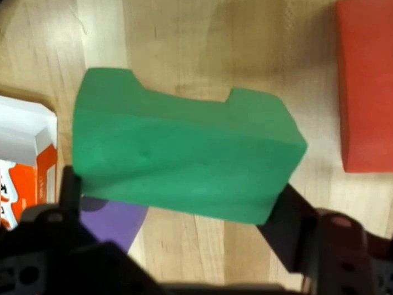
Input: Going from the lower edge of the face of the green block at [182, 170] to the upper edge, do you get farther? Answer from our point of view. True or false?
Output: False
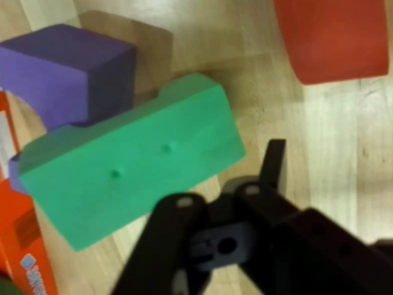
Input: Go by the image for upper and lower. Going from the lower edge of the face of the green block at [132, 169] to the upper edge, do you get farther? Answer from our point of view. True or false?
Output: False
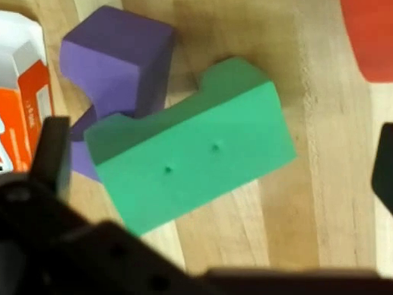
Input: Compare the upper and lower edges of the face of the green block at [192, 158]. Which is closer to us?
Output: Upper
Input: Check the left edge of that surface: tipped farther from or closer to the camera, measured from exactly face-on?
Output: Closer
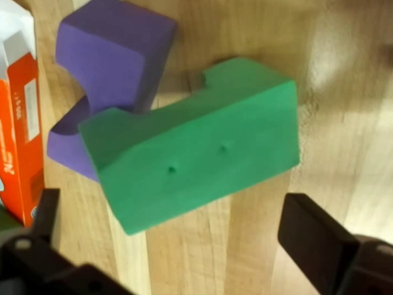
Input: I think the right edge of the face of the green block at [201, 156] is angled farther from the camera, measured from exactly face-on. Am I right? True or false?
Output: True
